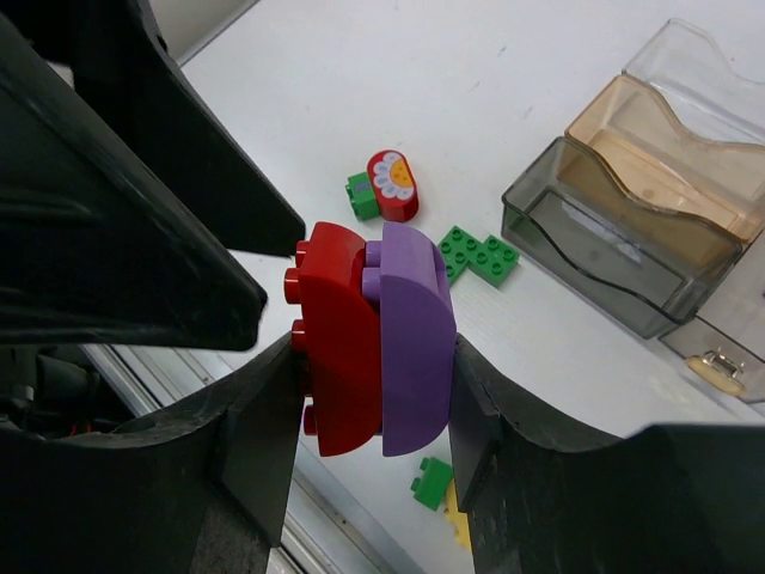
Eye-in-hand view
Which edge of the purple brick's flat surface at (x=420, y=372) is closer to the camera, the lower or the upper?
Upper.
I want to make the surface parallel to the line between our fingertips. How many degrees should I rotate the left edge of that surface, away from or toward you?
Turn it away from me by 6°.
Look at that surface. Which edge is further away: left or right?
Right.
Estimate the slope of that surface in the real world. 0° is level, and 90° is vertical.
52°.
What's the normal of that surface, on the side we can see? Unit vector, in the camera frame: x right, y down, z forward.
x=0.08, y=0.49, z=-0.87
